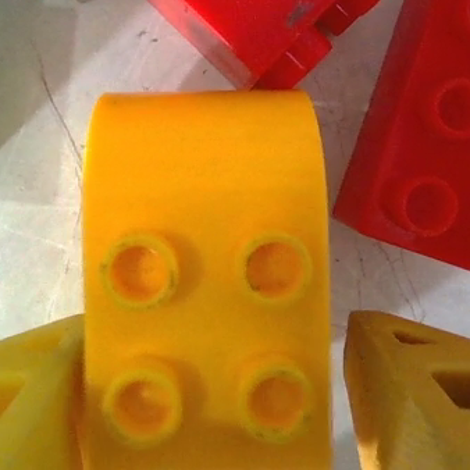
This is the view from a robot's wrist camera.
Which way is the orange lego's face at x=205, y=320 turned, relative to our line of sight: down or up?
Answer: Down
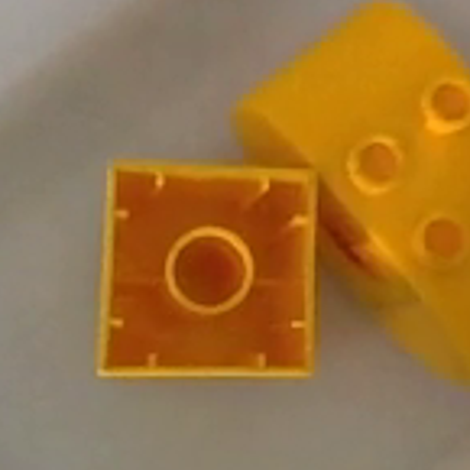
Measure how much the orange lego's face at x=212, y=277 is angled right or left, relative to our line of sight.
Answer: Right by 6 deg
